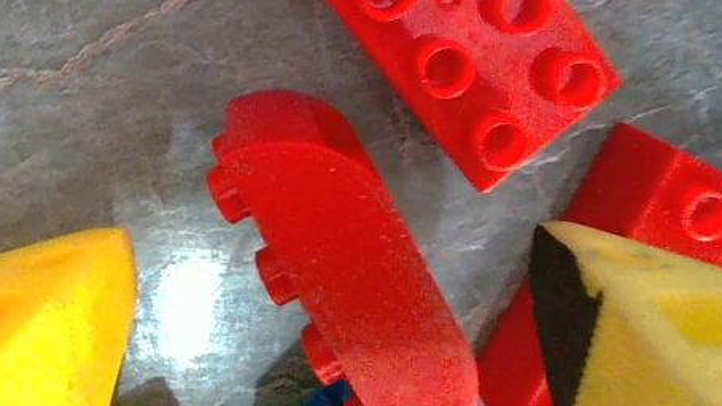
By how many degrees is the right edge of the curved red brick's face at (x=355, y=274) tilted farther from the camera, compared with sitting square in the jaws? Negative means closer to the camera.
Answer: 5
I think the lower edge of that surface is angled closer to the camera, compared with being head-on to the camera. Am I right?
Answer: No.
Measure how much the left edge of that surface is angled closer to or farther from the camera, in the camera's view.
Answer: 7° closer.
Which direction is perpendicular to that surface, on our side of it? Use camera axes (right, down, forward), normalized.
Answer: [0.12, 0.40, -0.91]
